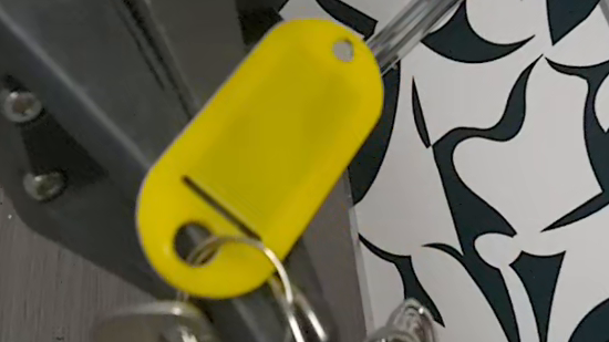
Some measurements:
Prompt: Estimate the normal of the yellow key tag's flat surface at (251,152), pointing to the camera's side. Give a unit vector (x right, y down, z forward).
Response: x=0.31, y=-0.28, z=-0.91

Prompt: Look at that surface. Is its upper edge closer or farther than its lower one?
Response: farther

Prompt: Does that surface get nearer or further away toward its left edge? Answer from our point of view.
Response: nearer

